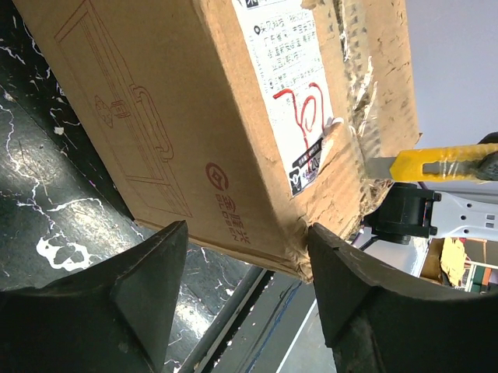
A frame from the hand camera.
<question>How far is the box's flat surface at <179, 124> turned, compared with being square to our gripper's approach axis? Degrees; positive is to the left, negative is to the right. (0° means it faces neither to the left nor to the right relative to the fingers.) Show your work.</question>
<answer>Normal (right, down, forward): (-0.63, 0.53, -0.57)
Fingers: (0.01, -0.76, 0.66)
Result: 39</answer>
